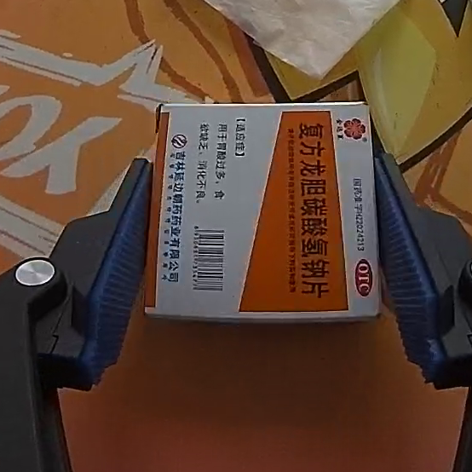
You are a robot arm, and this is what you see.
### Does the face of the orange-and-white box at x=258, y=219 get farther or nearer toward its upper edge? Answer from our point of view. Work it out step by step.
Normal (right, down, forward): [-0.08, -0.18, -0.98]
Result: farther

